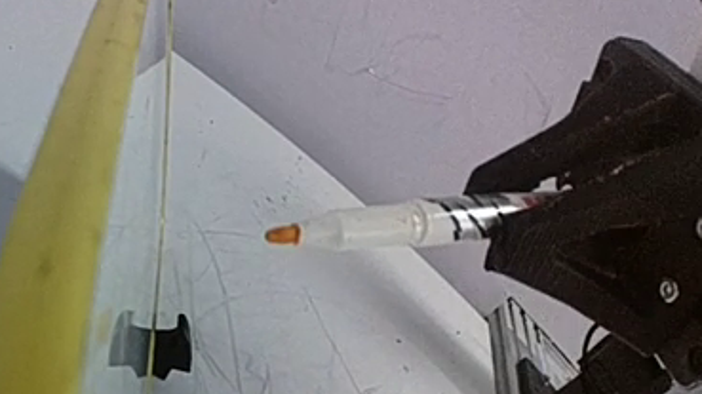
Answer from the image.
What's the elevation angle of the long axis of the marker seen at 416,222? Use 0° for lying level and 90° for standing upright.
31°.
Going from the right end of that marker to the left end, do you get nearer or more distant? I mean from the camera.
Nearer.
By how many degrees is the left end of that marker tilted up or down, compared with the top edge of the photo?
Down by 8°.
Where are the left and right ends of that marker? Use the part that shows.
266,245 and 568,201
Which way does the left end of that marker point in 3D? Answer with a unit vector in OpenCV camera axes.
[-0.89, 0.13, -0.44]
